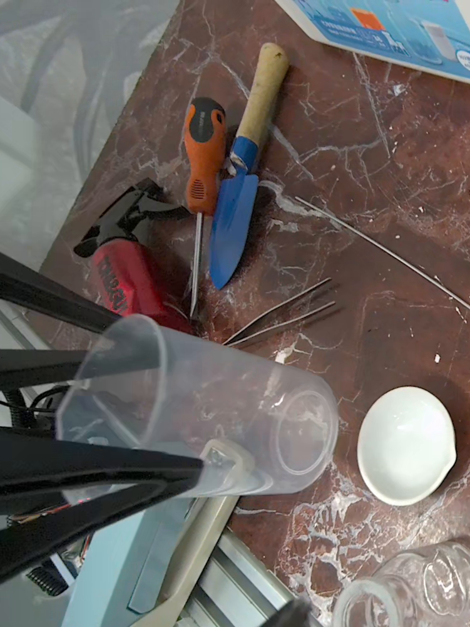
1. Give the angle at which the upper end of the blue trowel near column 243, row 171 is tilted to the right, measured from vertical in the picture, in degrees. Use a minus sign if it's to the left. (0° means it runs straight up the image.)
14
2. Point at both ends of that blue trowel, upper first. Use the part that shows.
column 274, row 43 and column 214, row 287
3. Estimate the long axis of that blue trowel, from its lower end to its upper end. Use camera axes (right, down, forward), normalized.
(0.24, -0.97, 0.06)
